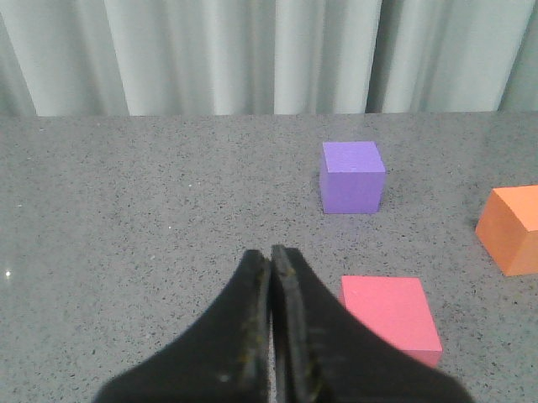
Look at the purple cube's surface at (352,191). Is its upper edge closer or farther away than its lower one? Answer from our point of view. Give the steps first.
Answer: Normal (right, down, forward): (0.00, 0.65, -0.76)
Result: closer
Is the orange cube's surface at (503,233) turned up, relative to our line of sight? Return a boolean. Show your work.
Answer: Normal (right, down, forward): (-1.00, 0.08, -0.06)
Result: false
